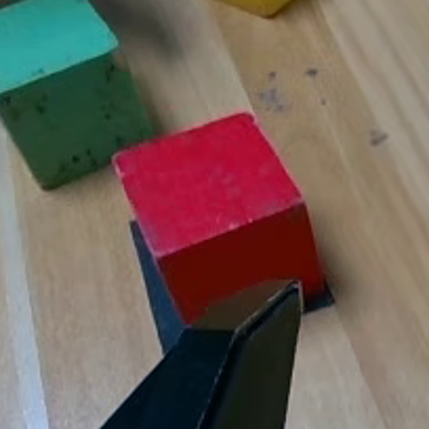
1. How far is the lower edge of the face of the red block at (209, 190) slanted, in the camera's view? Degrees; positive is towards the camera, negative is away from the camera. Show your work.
Normal (right, down, forward): x=-0.22, y=-0.64, z=-0.74
Result: 42
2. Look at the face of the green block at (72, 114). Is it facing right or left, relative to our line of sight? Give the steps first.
Normal (right, down, forward): x=0.41, y=0.59, z=-0.70
Result: right
